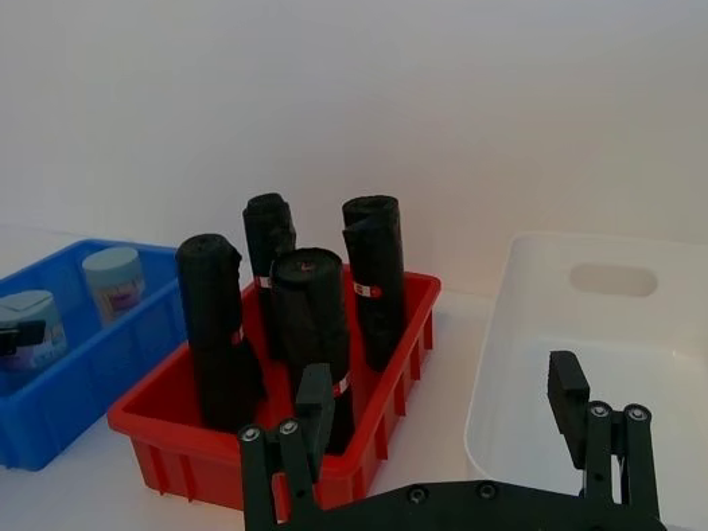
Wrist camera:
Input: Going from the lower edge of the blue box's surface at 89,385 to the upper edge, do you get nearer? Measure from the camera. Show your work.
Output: Normal (right, down, forward): [0.92, 0.15, -0.35]
Result: yes
